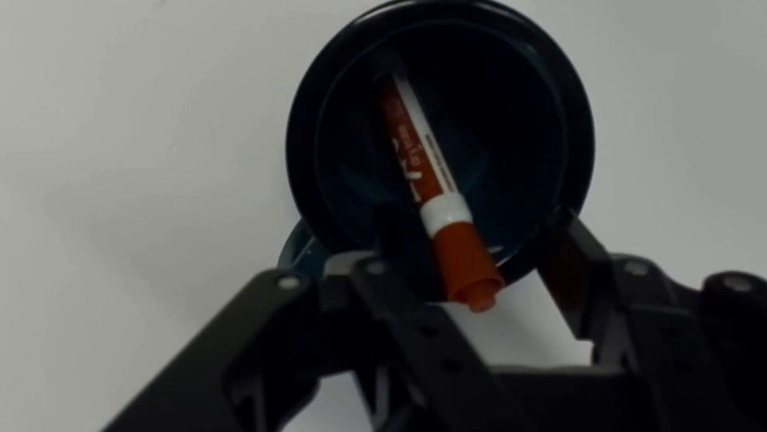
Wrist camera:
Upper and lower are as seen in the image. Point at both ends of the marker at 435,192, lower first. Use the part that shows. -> 486,310 and 385,78
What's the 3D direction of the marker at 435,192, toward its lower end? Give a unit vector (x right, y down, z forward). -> [0.29, 0.81, -0.51]
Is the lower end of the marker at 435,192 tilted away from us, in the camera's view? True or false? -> False.
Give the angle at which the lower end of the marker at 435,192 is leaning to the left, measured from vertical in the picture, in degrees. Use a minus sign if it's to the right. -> -23
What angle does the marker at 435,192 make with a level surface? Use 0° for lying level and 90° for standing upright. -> 47 degrees.
